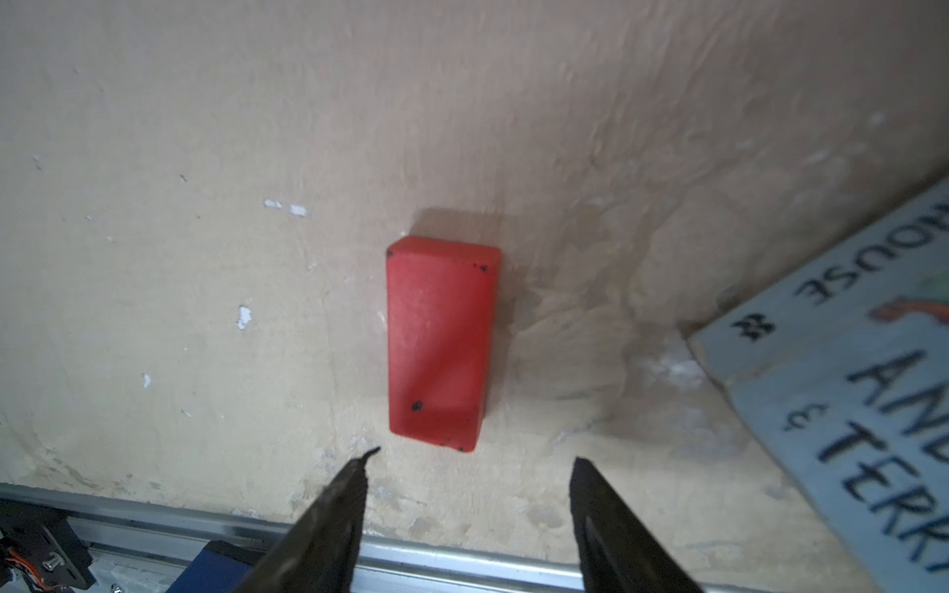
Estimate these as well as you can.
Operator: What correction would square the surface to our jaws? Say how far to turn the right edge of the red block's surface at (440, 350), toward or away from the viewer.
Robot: Turn it 12 degrees away from the viewer
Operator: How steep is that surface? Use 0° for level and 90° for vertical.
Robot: 4 degrees
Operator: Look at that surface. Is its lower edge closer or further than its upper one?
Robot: Further
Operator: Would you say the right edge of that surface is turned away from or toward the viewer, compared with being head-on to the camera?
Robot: Toward
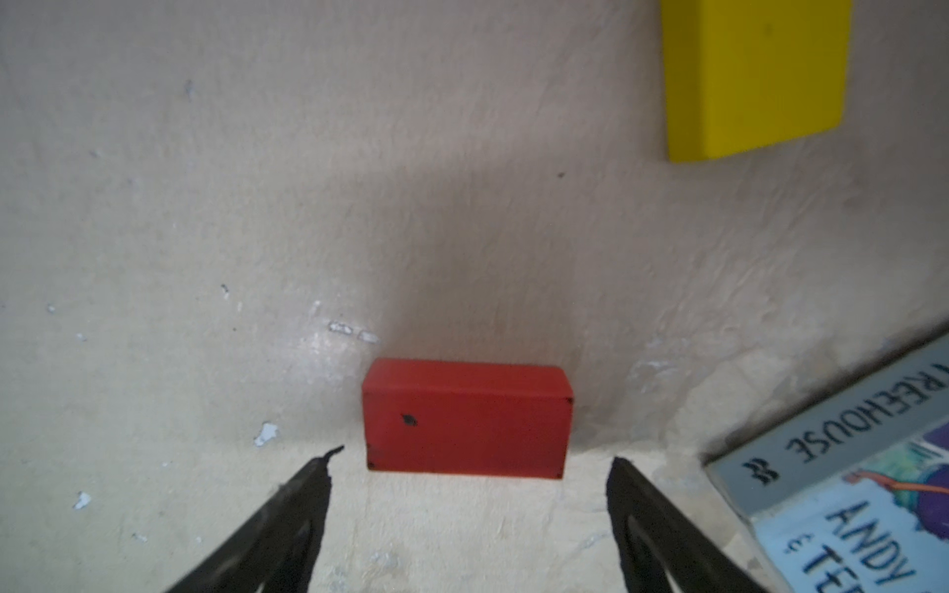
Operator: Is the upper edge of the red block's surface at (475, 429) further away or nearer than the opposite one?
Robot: Nearer
